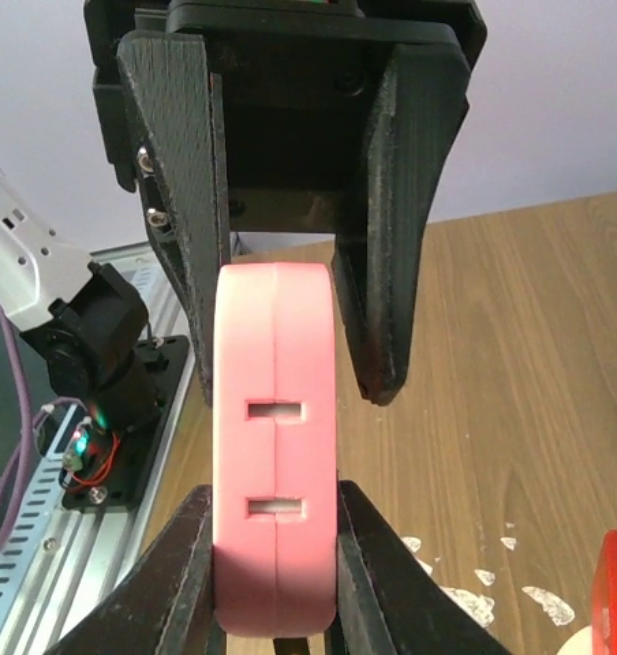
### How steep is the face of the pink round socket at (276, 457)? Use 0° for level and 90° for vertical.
41°

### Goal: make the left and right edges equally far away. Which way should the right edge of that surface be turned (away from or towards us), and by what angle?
0°

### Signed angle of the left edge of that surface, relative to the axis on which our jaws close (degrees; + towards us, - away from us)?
0

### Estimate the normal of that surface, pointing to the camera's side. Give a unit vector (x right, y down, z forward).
[0.06, -0.19, -0.98]

